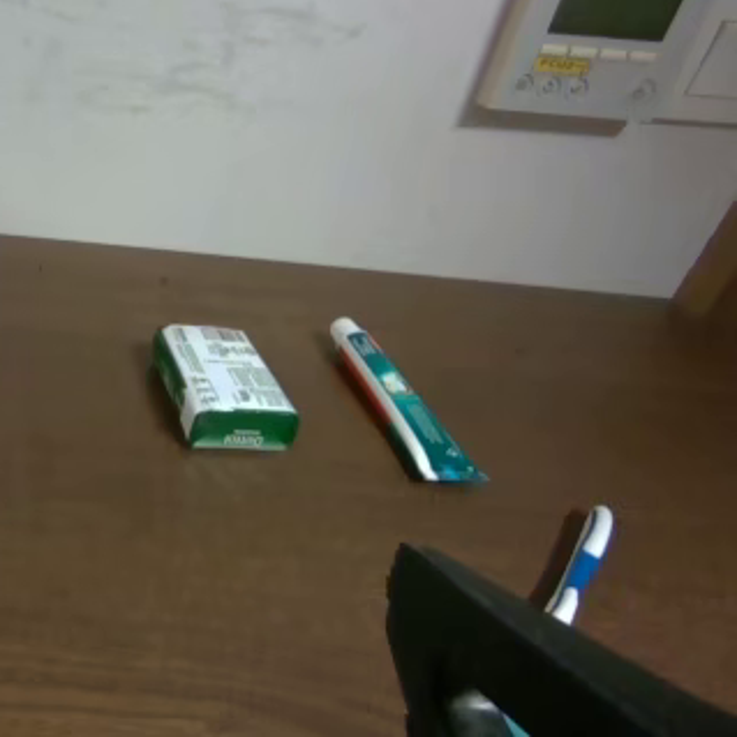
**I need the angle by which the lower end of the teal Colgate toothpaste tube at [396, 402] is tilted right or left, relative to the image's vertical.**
right by 36°

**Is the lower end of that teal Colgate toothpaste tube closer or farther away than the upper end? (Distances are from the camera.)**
closer

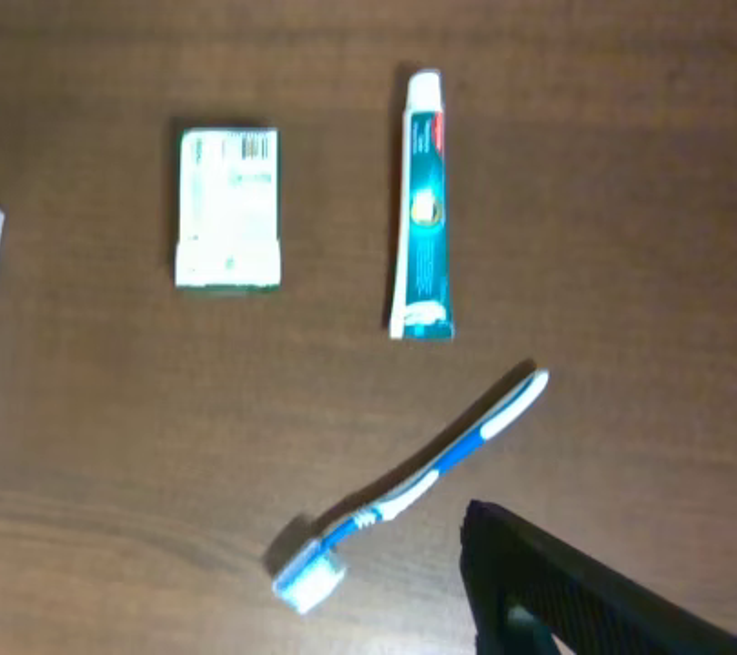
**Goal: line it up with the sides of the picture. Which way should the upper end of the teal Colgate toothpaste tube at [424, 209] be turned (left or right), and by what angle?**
0°

